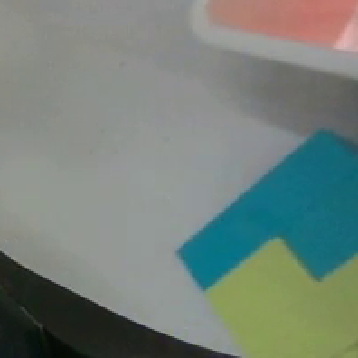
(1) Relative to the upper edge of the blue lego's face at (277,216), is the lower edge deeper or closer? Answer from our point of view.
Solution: Closer
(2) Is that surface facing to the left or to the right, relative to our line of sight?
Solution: To the left
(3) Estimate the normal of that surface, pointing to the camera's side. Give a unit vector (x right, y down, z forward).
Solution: (-0.62, -0.27, -0.74)
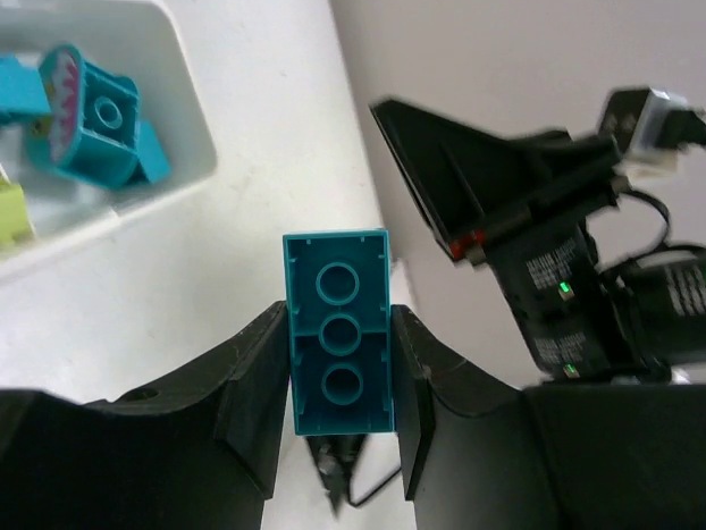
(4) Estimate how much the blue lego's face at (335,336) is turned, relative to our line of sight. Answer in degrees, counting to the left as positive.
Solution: 5
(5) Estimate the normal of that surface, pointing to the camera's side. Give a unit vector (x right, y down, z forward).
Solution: (-0.05, -0.03, -1.00)
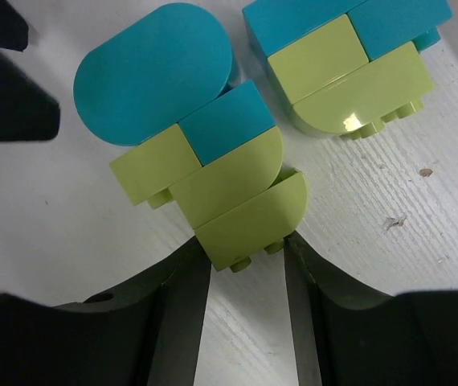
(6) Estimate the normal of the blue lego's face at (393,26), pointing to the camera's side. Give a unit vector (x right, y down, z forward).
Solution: (-0.16, 0.13, -0.98)
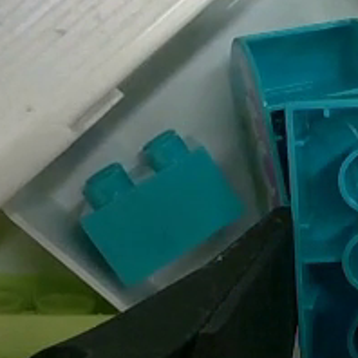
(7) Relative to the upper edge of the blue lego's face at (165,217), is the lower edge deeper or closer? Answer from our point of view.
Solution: Deeper
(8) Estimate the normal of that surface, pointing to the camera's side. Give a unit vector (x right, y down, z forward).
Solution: (0.05, 0.11, -0.99)
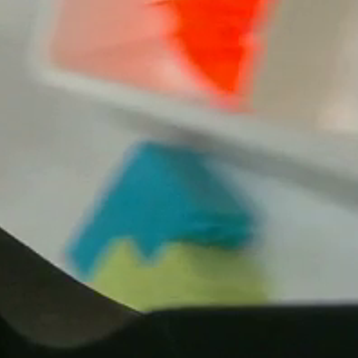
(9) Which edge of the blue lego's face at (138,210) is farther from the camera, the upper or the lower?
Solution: The upper edge
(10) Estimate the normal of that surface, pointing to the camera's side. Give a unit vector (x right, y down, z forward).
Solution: (-0.72, -0.13, -0.68)
